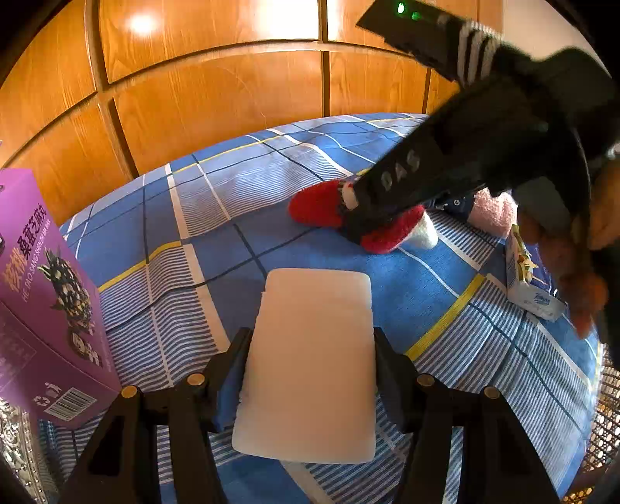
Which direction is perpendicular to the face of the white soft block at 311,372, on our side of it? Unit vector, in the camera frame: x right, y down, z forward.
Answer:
[-0.02, -0.69, -0.72]
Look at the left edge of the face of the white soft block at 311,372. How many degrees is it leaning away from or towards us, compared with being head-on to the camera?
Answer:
1 degree away from us.
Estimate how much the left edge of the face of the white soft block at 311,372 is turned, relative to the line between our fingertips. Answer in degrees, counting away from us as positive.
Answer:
2
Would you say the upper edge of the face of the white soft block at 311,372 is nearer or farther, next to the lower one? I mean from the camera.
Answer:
Farther.
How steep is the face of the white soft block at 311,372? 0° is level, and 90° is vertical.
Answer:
1 degree.
